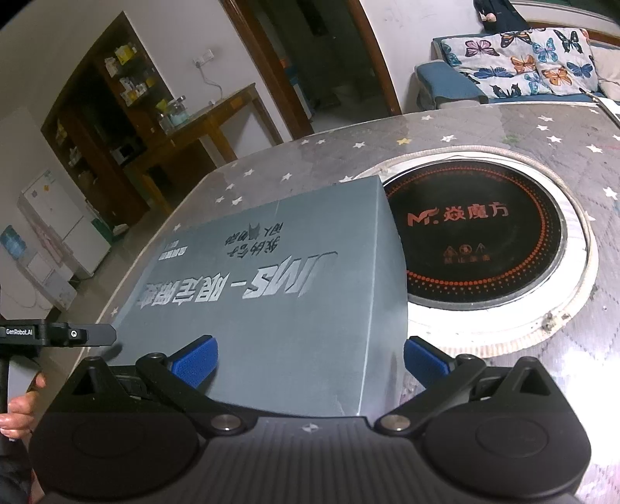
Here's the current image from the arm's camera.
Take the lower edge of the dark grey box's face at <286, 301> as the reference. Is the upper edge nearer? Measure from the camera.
nope
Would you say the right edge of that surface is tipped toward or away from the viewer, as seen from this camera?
toward the viewer
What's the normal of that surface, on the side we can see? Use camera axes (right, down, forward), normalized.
[-0.42, -0.68, -0.61]
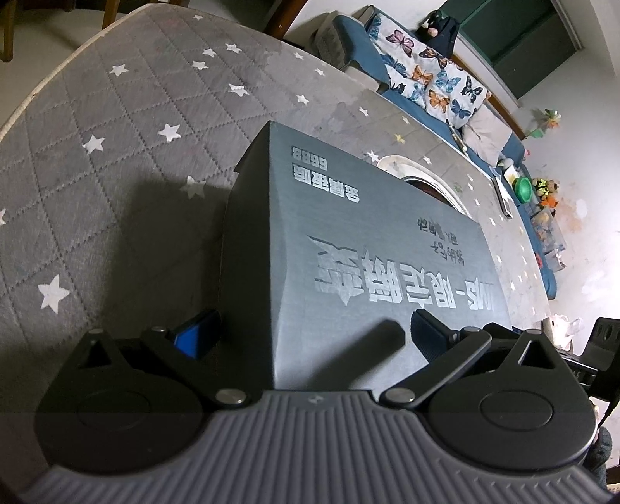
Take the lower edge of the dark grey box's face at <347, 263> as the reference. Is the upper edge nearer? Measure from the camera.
nope
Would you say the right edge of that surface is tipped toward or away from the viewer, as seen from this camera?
away from the viewer
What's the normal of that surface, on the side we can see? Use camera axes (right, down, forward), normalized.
[0.51, -0.43, -0.74]
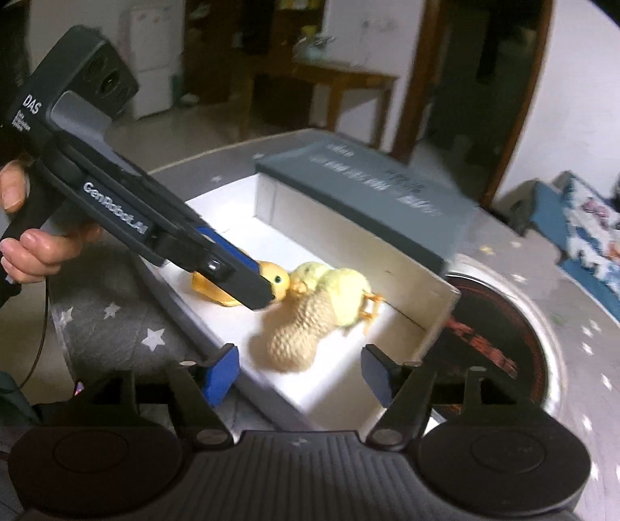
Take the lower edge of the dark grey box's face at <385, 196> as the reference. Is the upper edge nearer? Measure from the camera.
nope
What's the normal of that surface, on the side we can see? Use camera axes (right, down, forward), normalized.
[0.13, -0.74, -0.66]
